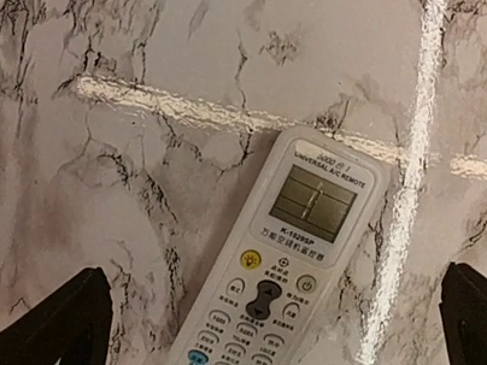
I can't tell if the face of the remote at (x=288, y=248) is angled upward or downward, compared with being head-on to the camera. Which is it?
Downward.

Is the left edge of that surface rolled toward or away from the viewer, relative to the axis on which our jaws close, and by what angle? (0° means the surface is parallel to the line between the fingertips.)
0°.

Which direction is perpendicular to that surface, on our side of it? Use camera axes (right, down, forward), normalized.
[-0.09, 0.08, -0.99]

